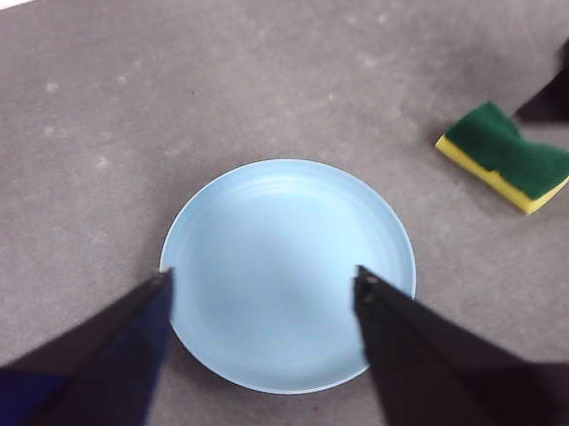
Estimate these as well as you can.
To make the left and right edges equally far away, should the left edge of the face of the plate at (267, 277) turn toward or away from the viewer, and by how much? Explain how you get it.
Normal (right, down, forward): (-0.01, -0.53, -0.85)
Result: turn it toward the viewer by 3°
